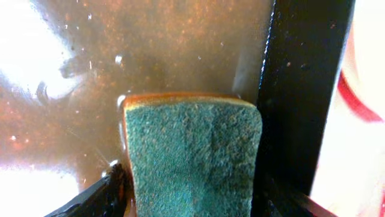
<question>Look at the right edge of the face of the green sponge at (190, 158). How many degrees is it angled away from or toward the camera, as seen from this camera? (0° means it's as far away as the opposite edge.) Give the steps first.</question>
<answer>Normal (right, down, forward): (0.08, 0.16, -0.98)
Result: 5 deg away</answer>
